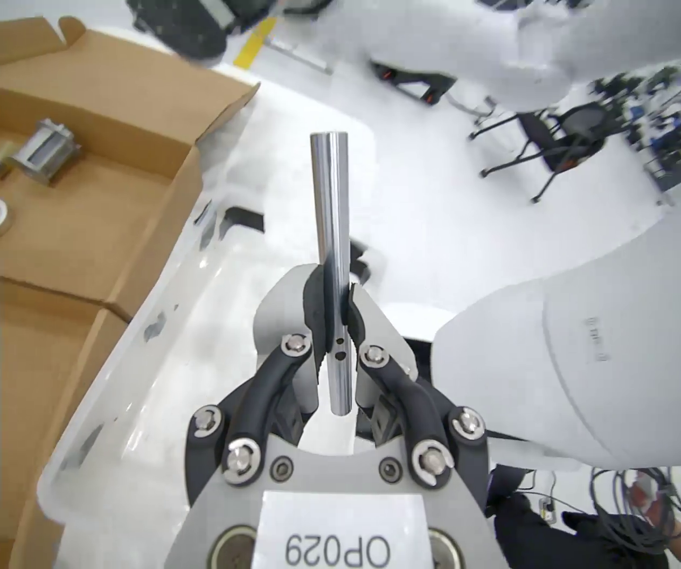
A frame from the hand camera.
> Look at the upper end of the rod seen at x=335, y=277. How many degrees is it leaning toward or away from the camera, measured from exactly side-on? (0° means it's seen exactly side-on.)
23° toward the camera
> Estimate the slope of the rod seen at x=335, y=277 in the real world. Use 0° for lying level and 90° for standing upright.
41°
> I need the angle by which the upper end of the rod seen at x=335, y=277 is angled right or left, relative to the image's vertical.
3° left
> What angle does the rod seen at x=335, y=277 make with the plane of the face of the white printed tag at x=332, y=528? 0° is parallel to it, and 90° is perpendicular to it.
74°
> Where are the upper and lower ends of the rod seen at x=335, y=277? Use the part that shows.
x=329, y=132 and x=341, y=415
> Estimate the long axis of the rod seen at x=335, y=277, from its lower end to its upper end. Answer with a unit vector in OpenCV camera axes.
[-0.04, -0.94, -0.33]
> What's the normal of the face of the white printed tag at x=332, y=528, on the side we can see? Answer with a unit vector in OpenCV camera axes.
[0.01, -0.81, -0.58]
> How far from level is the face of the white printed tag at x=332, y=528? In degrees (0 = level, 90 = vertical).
35°
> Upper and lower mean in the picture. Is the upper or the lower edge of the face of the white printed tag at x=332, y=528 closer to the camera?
the lower edge
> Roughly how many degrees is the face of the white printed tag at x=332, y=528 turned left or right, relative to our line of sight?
1° left
